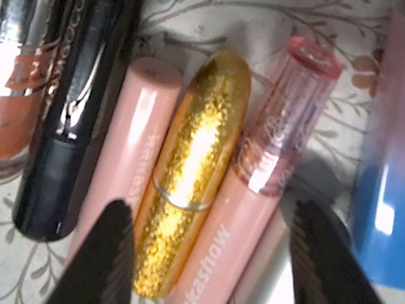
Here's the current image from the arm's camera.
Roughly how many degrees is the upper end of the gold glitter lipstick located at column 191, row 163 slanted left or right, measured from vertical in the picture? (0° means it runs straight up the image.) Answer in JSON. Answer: {"direction": "right", "degrees": 20}
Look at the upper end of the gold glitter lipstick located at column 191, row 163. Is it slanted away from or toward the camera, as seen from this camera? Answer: toward
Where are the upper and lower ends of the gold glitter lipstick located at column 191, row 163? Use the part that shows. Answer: column 232, row 50 and column 143, row 298
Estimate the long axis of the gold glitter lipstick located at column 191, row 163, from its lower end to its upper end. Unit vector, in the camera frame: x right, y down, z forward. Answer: [0.32, -0.80, -0.51]
